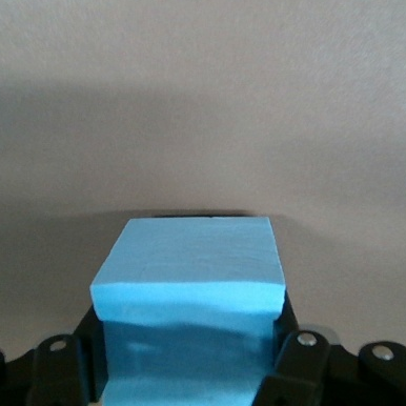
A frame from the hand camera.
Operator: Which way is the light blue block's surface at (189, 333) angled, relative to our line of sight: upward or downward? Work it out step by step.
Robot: Normal (right, down, forward): [-0.04, 0.28, -0.96]
Result: down
